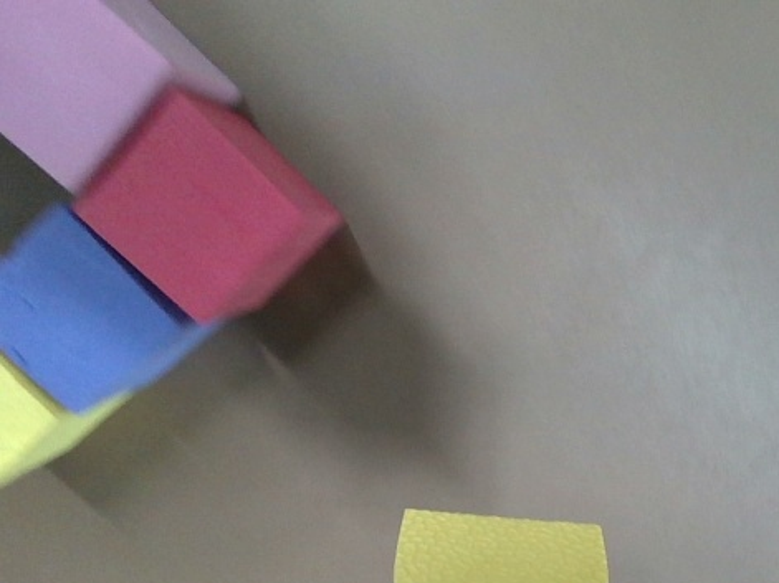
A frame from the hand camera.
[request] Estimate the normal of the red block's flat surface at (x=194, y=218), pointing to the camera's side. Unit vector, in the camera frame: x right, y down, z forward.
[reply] [-0.14, 0.13, -0.98]
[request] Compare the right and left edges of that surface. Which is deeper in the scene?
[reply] left
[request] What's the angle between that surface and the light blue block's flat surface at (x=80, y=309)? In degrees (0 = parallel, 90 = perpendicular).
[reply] 1 deg
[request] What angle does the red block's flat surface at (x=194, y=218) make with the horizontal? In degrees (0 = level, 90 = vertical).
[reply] 2 deg
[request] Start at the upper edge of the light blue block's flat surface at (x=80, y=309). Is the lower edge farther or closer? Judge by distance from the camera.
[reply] farther
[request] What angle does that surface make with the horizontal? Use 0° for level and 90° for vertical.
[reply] 1 deg
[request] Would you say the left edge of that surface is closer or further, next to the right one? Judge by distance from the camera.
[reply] further
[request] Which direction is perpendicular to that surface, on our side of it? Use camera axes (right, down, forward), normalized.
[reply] [-0.16, 0.12, -0.98]
